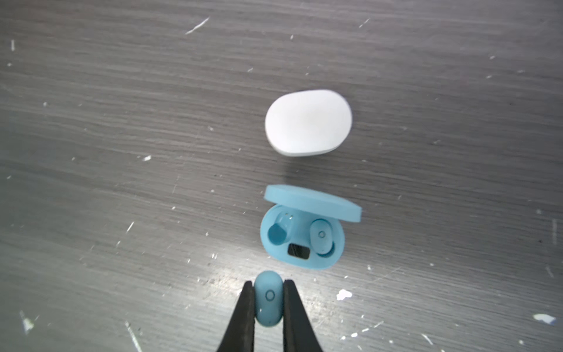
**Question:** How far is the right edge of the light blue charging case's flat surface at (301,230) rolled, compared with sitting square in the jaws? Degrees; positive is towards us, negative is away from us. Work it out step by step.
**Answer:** Normal (right, down, forward): x=-0.08, y=-0.04, z=-1.00
Line between the fingertips: x=1.00, y=0.00, z=0.07
Result: 9

